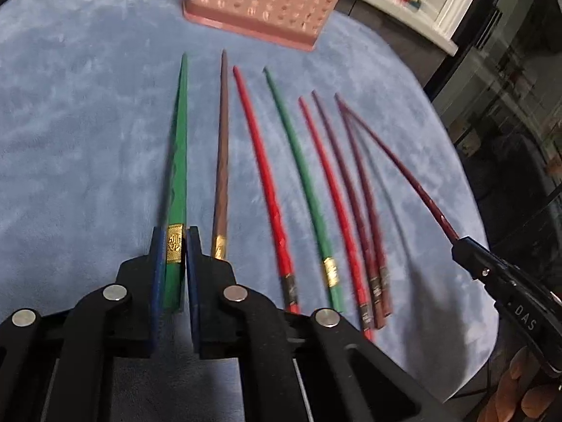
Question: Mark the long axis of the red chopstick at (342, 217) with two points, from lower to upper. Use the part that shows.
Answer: (367, 341) and (299, 97)

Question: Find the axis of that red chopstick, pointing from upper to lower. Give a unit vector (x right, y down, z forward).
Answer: x=0.20, y=0.89, z=-0.41

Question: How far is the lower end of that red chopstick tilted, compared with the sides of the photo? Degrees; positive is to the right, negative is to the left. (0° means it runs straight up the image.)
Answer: 16

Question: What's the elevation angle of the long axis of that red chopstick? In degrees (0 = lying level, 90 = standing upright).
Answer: 1 degree

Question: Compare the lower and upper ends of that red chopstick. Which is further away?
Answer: upper

